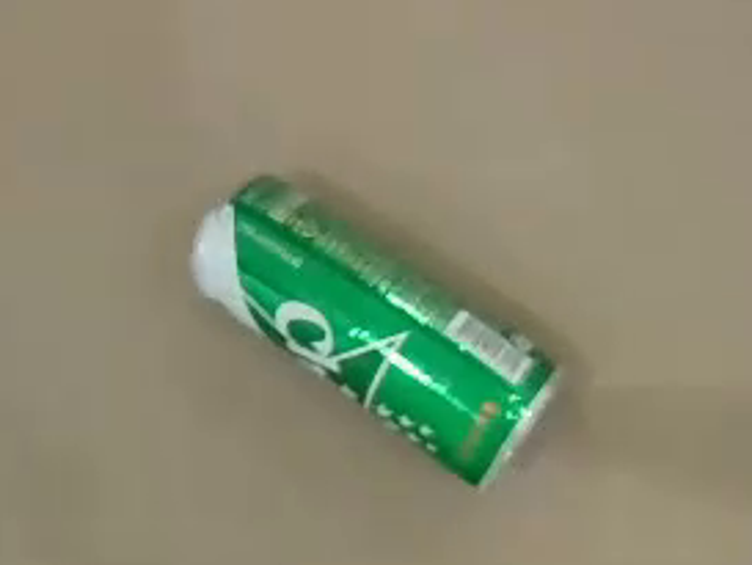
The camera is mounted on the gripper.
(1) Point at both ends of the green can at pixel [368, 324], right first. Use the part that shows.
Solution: [525, 439] and [206, 216]
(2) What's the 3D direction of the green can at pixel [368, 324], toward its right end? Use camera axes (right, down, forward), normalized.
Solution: x=0.81, y=0.53, z=-0.24
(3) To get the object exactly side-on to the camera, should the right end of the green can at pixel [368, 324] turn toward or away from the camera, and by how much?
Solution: Turn it 14 degrees away from the camera.
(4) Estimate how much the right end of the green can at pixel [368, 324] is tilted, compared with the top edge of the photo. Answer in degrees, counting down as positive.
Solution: 35
